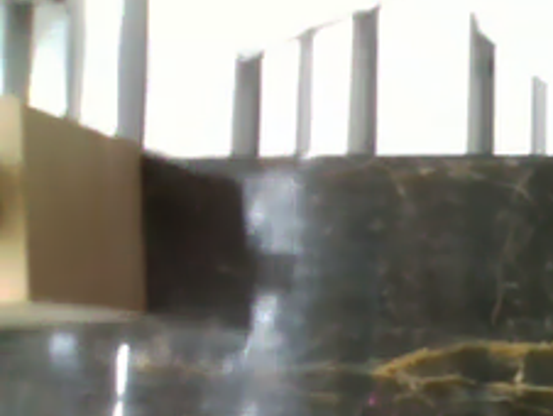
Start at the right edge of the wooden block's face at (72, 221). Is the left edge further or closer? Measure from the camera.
Closer.
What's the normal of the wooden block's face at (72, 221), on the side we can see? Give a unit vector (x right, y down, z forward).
x=0.91, y=-0.07, z=-0.40
